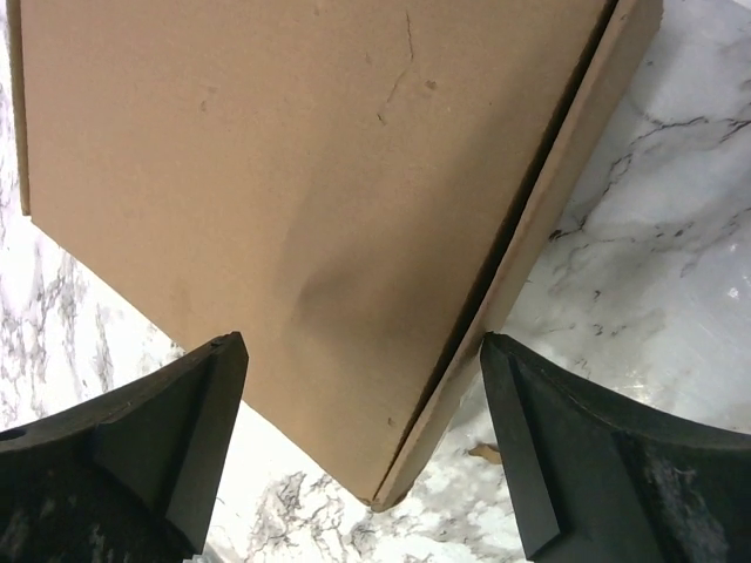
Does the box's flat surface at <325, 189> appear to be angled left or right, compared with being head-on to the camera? left
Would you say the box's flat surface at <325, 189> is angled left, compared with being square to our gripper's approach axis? yes
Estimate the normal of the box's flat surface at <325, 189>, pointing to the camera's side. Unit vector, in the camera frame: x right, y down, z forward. x=-0.53, y=0.24, z=-0.81
